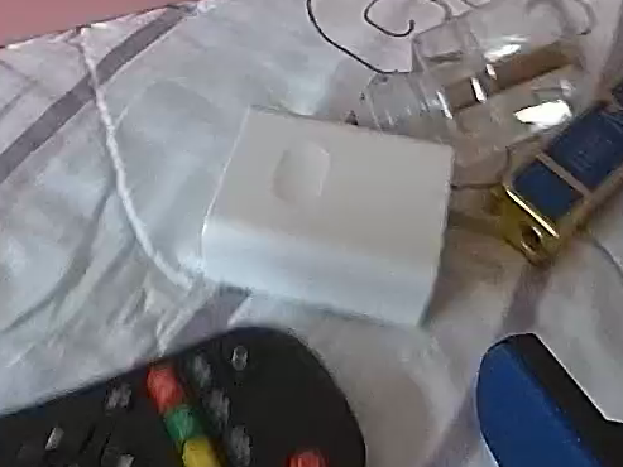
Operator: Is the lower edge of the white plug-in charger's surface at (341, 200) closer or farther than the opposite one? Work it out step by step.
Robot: Normal (right, down, forward): (0.09, -0.58, -0.81)
Result: closer
